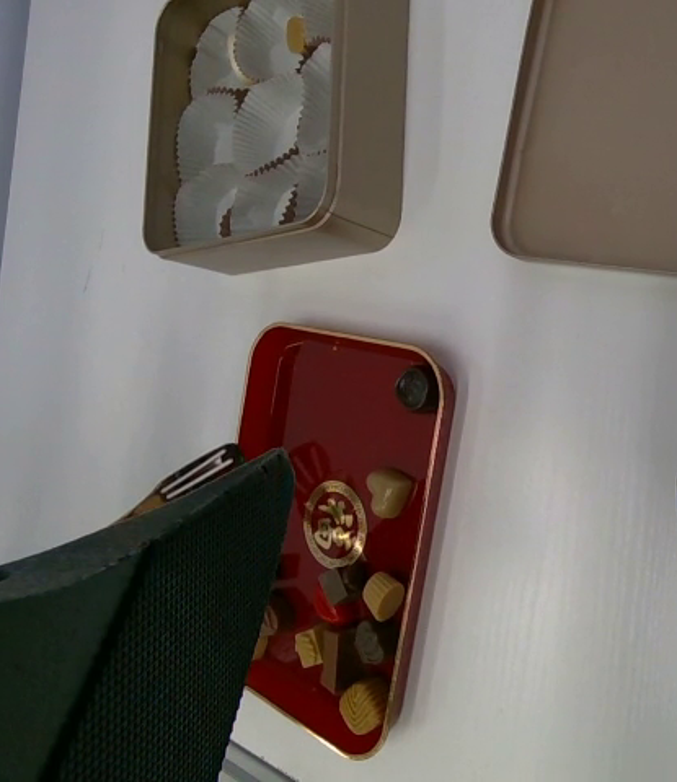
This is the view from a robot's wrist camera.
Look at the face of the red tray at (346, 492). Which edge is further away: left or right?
the left edge
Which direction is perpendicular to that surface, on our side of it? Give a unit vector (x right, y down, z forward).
x=-0.72, y=-0.08, z=-0.69
